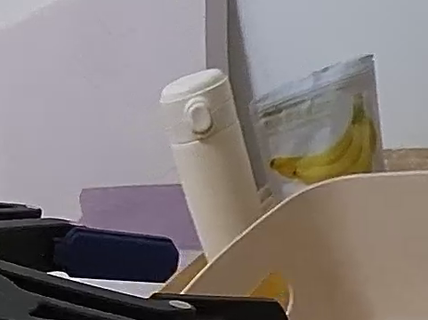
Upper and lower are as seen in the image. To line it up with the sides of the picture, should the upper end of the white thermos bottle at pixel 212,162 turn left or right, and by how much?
Turn it 13° right

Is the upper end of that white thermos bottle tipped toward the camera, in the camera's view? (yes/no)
Yes

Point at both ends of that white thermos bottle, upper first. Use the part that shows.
194,73 and 235,251

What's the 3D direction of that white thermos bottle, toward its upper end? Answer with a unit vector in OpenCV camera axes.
x=-0.25, y=-0.92, z=-0.30

